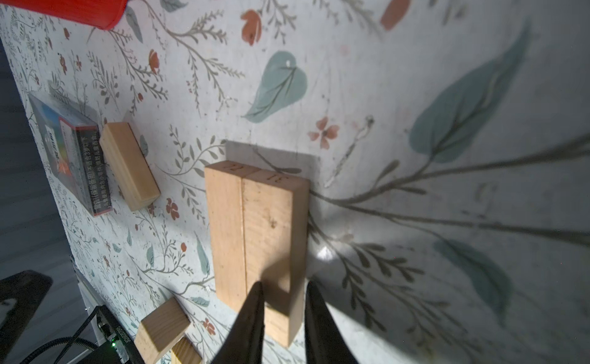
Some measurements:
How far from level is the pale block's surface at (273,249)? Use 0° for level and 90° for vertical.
2 degrees
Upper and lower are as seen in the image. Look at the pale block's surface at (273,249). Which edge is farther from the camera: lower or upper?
Lower
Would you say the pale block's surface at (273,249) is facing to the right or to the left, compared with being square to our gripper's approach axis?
Left
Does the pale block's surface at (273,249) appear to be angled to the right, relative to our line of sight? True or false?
False
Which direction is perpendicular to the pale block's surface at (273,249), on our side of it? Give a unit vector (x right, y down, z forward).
(-0.48, 0.27, -0.83)
